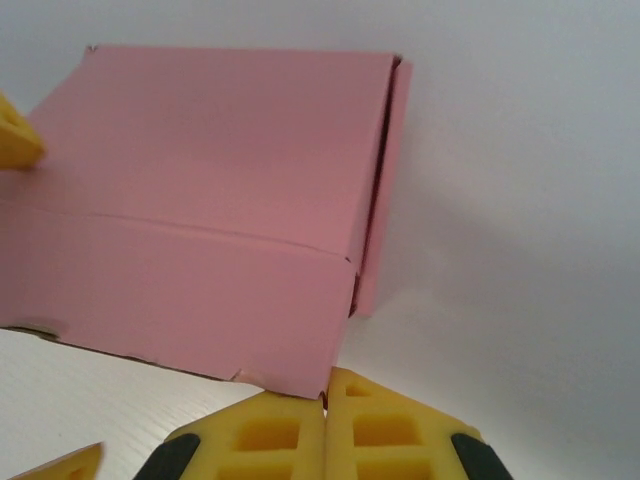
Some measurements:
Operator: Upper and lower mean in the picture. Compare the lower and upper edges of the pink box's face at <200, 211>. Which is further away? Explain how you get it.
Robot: Normal (right, down, forward): (-0.09, -0.56, -0.82)
Result: The upper edge
